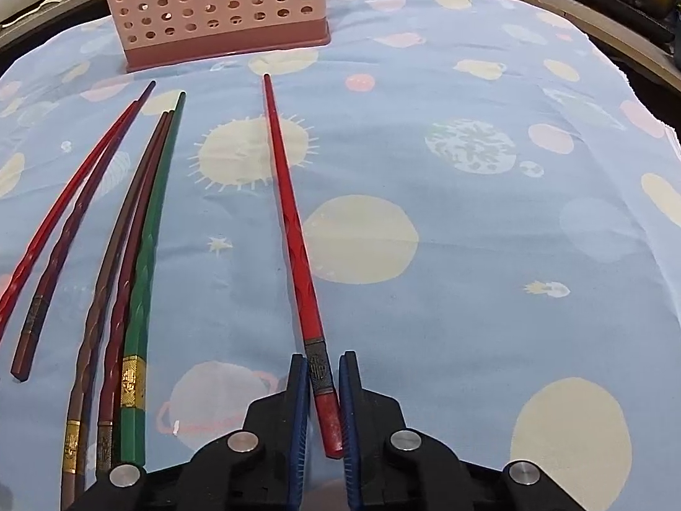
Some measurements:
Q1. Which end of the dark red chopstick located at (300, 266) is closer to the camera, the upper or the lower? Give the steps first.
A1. Ends: upper (265, 74); lower (338, 458)
Axis, lower to upper (right, down, forward): x=-0.21, y=-0.77, z=0.60
Result: Lower.

